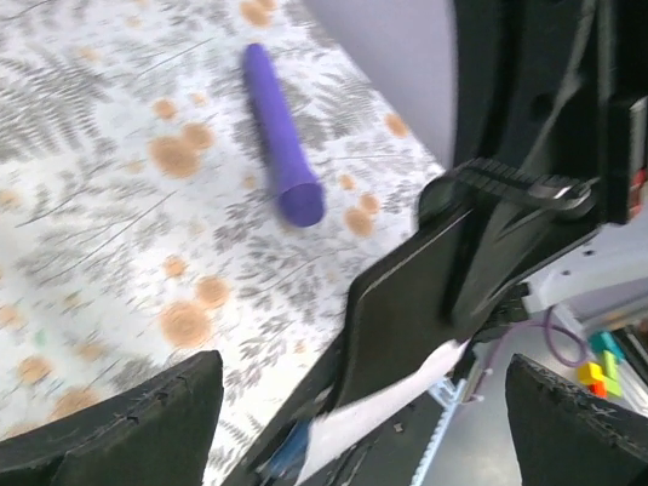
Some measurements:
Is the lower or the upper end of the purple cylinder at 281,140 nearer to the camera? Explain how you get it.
Ends: upper 249,45; lower 310,226
Axis, lower to upper (right, down, forward): x=-0.29, y=-0.85, z=0.45
Result: the lower end

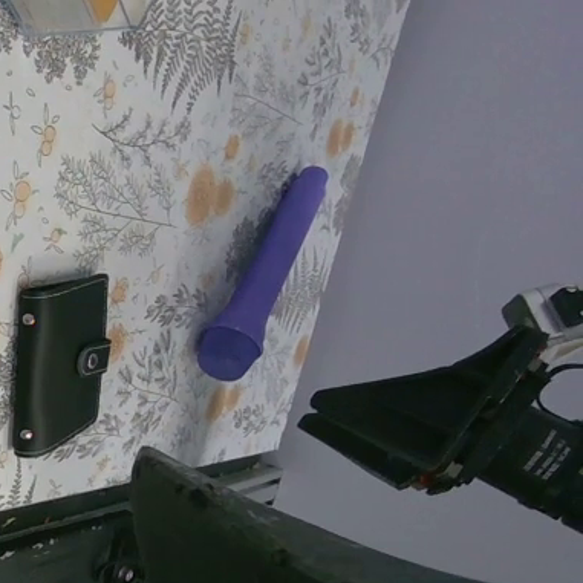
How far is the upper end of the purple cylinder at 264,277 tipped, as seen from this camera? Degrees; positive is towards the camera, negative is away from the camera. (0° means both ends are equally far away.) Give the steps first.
Ends: upper 317,167; lower 216,378
Axis, lower to upper (right, down, forward): x=0.29, y=-0.73, z=0.62
Result: -40

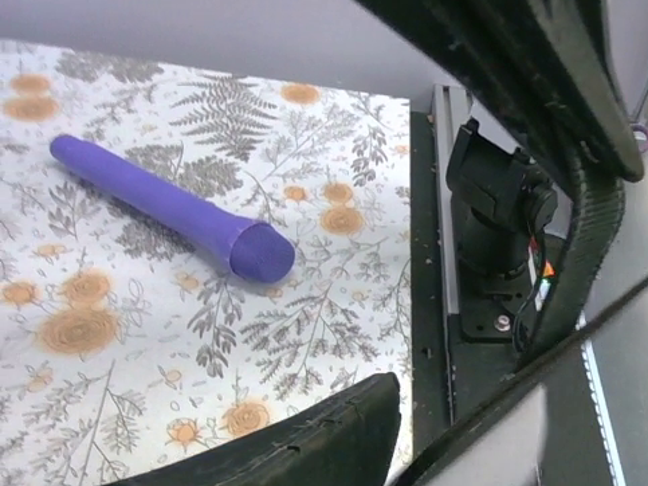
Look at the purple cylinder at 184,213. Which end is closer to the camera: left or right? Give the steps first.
Ends: left 53,139; right 288,272
Axis, right to left (right, down, forward): x=-0.73, y=-0.42, z=0.53
Result: the right end

